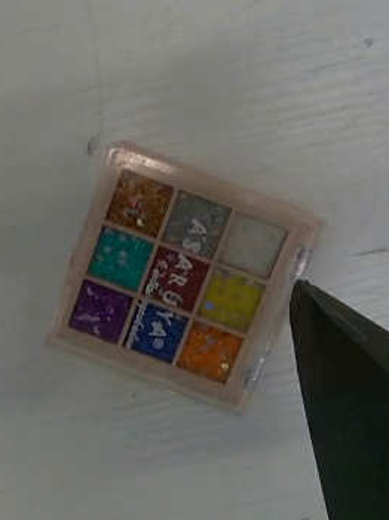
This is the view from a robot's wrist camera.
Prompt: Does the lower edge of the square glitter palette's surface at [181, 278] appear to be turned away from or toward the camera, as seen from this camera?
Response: away

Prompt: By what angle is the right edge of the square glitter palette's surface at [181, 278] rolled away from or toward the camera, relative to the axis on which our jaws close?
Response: toward by 4°

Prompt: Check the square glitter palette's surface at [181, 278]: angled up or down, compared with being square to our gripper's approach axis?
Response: up

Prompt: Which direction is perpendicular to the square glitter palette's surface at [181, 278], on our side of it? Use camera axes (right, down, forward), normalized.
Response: (0.00, 0.21, -0.98)

